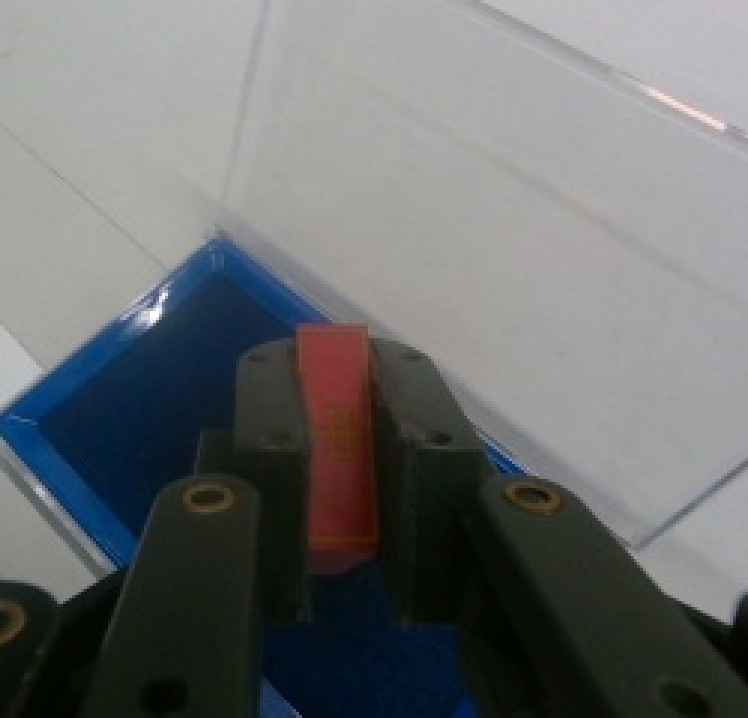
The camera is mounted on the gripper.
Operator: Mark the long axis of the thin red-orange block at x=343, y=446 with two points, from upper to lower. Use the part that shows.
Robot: x=334, y=325 and x=352, y=572
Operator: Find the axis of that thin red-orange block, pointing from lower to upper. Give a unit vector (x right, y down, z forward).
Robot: (-0.09, -0.90, 0.42)
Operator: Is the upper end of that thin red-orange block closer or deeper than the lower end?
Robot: Deeper.
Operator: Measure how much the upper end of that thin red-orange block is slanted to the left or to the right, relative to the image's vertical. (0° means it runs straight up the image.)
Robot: Left by 4°.
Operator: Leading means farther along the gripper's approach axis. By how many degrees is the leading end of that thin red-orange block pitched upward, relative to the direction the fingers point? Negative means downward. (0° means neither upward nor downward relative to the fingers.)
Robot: 47
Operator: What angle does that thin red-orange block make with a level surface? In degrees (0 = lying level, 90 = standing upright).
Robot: 3°.
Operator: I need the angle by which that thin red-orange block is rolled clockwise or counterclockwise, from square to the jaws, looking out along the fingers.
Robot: CCW by 2°.
